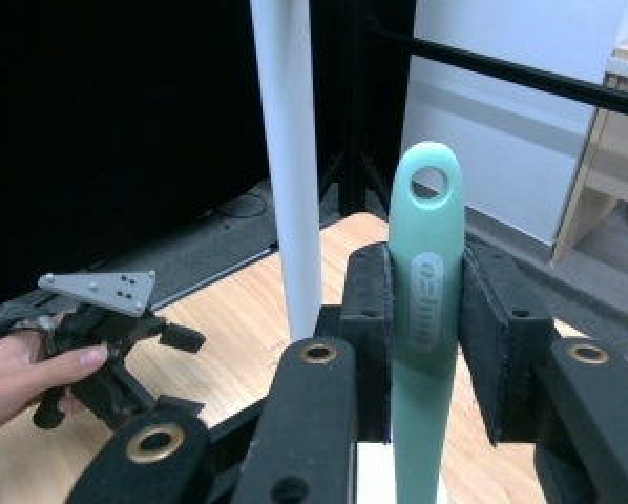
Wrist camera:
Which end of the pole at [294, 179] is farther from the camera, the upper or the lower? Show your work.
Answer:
Ends: upper [278, 0]; lower [308, 339]
Axis, lower to upper (right, down, forward): (-0.05, -0.75, -0.66)
Result: Lower.
